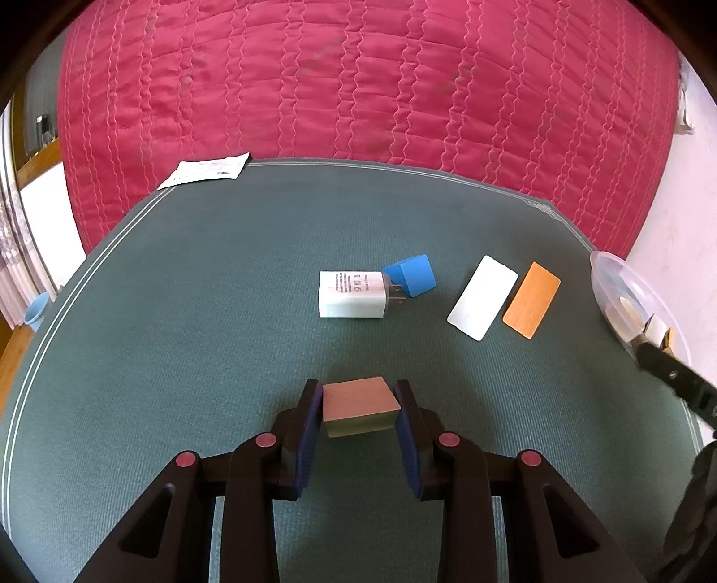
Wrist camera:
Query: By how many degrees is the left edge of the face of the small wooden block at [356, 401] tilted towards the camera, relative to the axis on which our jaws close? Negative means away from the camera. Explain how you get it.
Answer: Normal (right, down, forward): [-0.10, -0.97, -0.24]
Line between the fingertips: [1.00, 0.01, 0.00]
Result: -6
